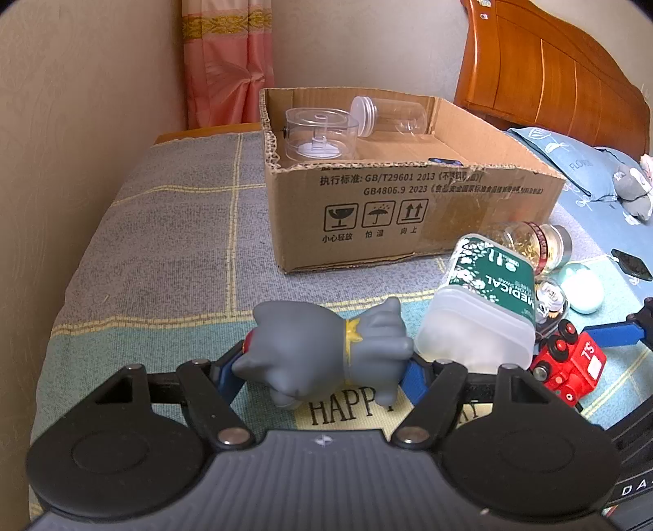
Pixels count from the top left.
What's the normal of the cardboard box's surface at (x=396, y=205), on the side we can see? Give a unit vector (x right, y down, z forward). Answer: [0.24, 0.70, -0.68]
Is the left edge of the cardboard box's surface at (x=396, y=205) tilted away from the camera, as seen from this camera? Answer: No.
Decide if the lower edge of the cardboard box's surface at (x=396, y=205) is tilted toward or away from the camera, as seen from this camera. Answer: Away from the camera.
